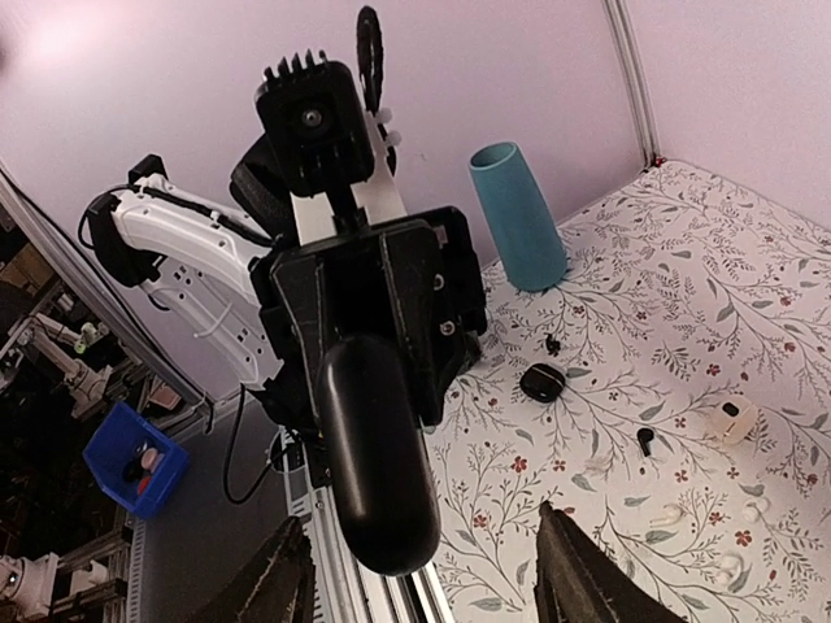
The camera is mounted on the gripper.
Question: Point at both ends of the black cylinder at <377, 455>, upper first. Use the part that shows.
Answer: <355, 335> and <401, 574>

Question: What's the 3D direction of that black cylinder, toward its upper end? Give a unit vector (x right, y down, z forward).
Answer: x=-0.20, y=-0.88, z=0.43

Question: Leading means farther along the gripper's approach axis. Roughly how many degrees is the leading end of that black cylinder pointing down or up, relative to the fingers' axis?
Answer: up by 39°

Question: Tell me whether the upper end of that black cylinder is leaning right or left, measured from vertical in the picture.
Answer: left

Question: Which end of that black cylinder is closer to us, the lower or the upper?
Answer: lower

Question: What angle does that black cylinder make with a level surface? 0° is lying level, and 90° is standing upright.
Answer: 26°

